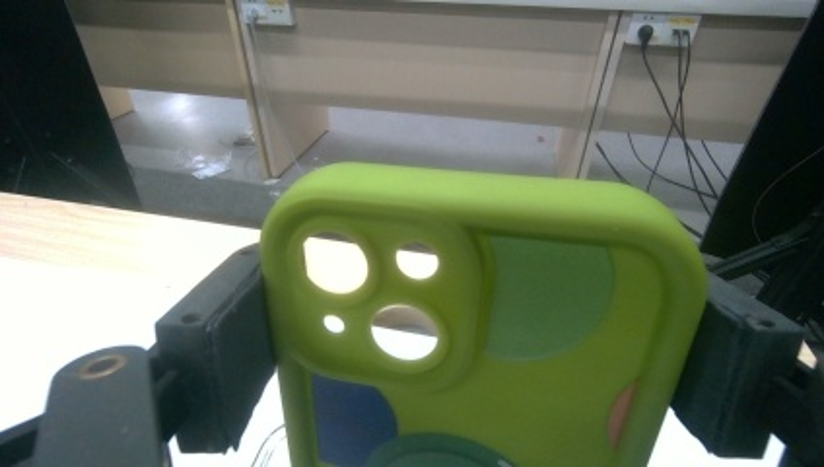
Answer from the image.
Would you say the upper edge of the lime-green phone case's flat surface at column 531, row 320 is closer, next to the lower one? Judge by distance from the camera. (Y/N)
Y
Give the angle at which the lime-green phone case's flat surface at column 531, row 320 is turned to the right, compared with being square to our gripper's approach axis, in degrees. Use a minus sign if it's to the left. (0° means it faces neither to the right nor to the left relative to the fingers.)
-9
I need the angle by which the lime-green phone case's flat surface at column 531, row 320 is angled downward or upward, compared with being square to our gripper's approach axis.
Downward by 3°
